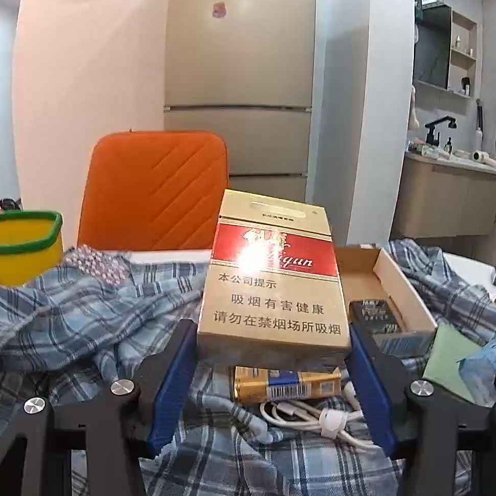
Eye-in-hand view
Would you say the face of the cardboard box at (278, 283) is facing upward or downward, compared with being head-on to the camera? Upward
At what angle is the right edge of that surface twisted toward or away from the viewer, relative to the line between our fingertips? Away from the viewer by 8 deg
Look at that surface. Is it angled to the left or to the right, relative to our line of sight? To the right
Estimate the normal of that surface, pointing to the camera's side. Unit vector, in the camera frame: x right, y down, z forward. (0.11, -0.68, -0.73)
